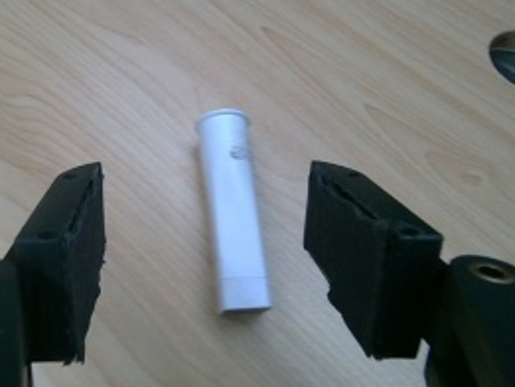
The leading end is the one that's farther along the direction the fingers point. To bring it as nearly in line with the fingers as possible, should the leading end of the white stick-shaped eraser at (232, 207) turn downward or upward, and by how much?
turn it 47 degrees down
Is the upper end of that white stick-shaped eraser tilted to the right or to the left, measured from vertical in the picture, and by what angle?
9 degrees left
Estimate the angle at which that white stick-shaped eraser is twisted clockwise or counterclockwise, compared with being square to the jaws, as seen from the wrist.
7 degrees CCW
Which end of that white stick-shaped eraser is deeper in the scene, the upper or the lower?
upper
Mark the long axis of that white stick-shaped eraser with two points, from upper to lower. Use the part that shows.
(217, 110) and (249, 310)
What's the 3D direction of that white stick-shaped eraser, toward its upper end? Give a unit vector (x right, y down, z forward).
x=-0.17, y=-0.93, z=0.32
